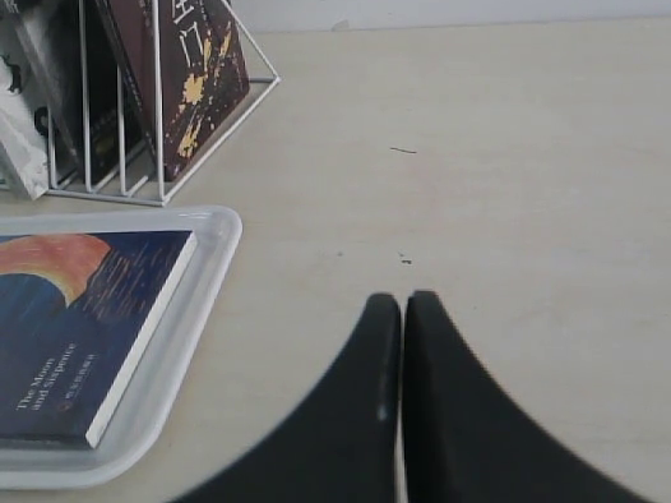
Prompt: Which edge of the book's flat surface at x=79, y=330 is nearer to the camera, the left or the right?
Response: right

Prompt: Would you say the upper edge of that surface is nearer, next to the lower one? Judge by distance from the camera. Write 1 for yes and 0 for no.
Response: 0

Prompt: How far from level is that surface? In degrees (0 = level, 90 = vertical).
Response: 3 degrees

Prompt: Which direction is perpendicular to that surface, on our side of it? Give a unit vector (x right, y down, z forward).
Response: [-0.14, -0.76, -0.64]

